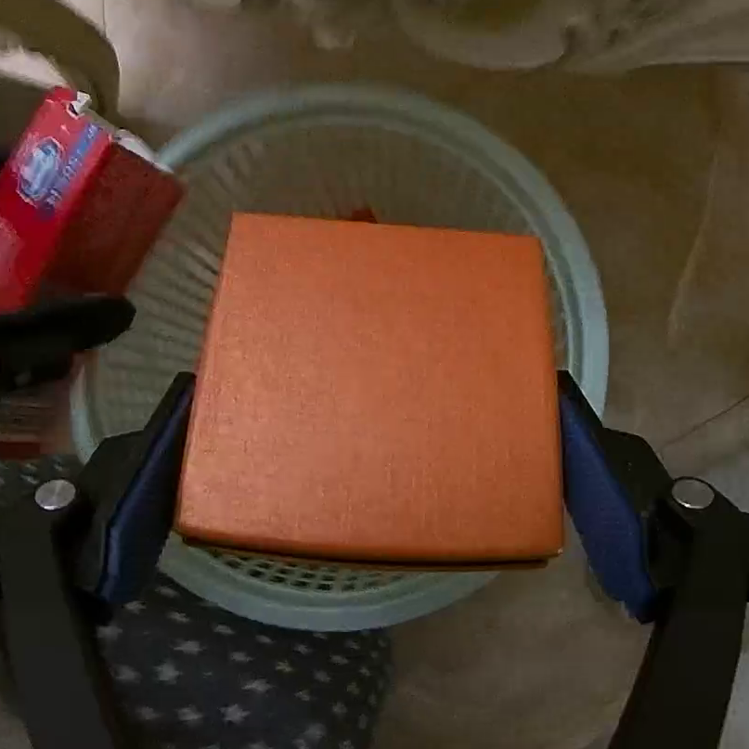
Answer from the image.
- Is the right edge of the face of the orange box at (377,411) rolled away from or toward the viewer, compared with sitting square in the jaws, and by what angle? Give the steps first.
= Normal (right, down, forward): (0.04, -0.34, -0.94)
Line between the fingertips: (1.00, 0.00, 0.00)
Result: 2° away
